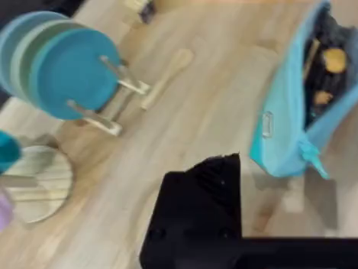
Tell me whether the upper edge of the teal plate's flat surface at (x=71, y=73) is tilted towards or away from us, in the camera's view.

Towards

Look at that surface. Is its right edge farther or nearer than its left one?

Farther

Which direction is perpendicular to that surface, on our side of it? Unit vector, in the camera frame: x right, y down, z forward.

(0.79, 0.45, -0.42)

